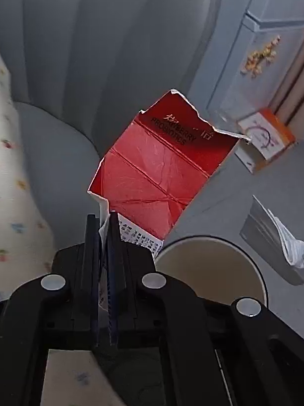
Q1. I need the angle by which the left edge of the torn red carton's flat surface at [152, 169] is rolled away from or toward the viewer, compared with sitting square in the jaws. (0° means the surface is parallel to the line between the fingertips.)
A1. Away by 8°

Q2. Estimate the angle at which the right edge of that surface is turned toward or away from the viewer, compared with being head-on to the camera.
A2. Away by 2°

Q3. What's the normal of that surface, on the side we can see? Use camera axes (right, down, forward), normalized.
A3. [0.04, -0.04, -1.00]

